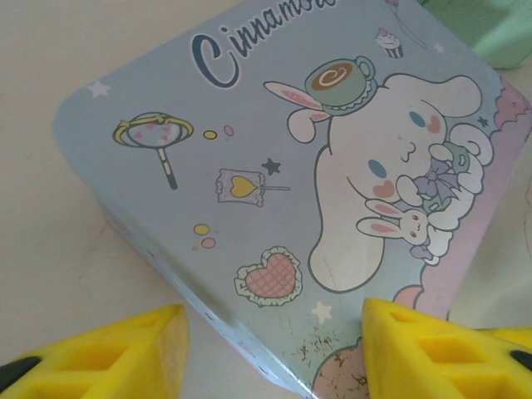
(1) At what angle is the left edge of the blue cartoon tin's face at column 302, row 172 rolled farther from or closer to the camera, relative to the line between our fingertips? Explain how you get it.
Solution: Normal (right, down, forward): [0.29, -0.31, -0.90]
Line between the fingertips: [1.00, -0.01, -0.02]
Result: 18° closer
